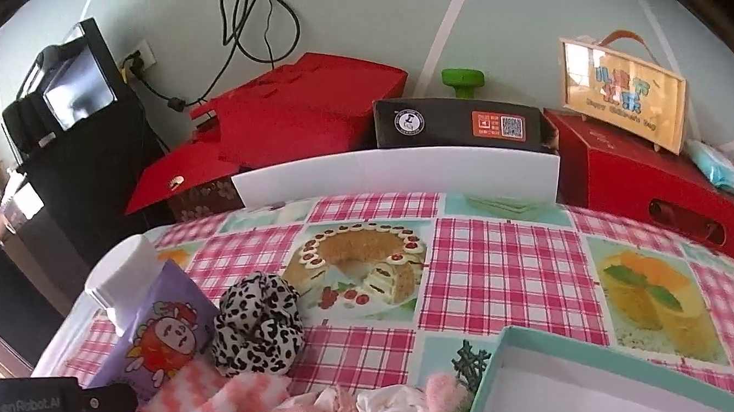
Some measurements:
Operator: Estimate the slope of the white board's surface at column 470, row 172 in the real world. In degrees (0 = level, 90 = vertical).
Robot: 77°
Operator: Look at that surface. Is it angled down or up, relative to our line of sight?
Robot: down
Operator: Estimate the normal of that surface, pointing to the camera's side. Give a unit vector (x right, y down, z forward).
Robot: (-0.28, 0.27, -0.92)
